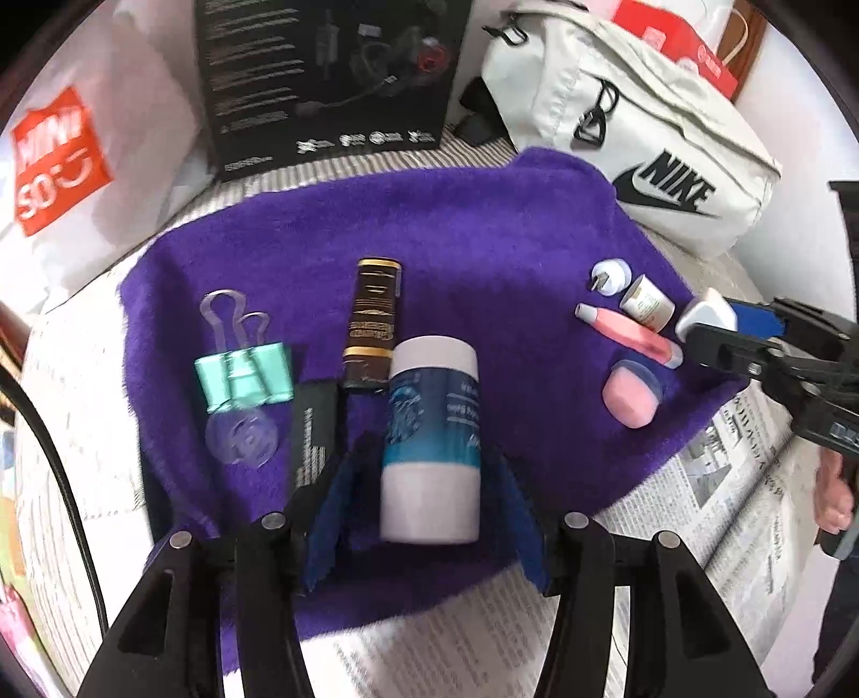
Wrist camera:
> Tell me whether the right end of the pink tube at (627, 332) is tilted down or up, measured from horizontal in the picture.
down
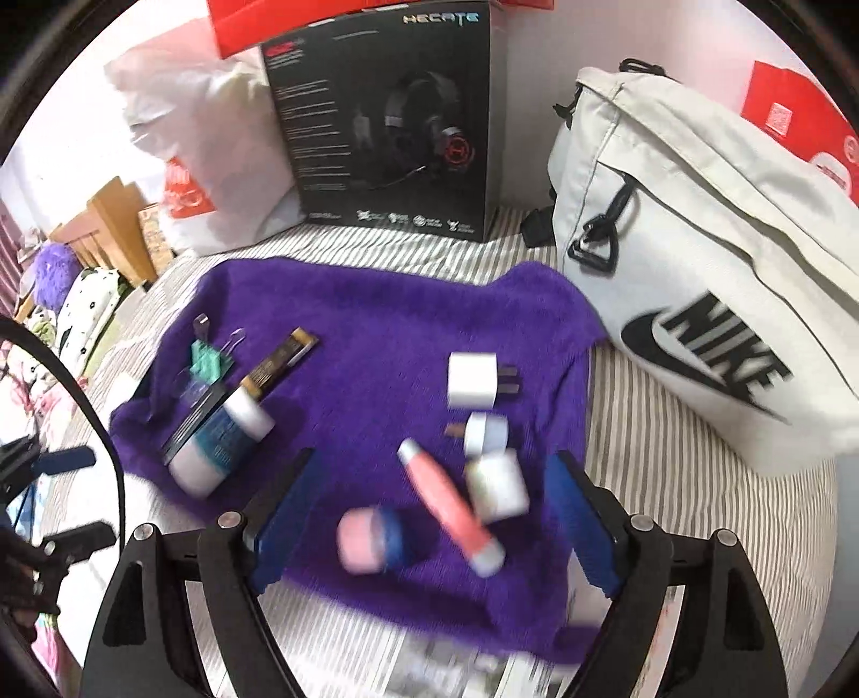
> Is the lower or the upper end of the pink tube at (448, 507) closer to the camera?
the lower end
